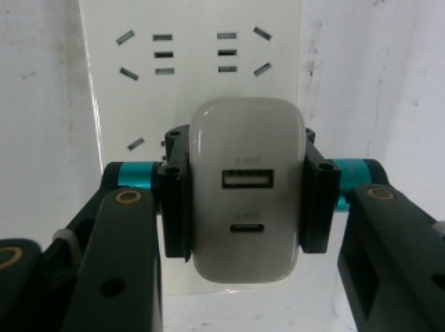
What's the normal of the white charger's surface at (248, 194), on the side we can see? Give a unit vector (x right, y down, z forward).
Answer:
(0.02, 0.20, -0.98)
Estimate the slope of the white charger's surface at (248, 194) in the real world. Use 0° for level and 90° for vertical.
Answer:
5°.
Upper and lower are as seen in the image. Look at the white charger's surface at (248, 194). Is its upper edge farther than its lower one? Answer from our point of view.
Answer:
No.
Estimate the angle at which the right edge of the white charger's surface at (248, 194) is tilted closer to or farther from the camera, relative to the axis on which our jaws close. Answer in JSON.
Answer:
{"direction": "closer", "degrees": 1}
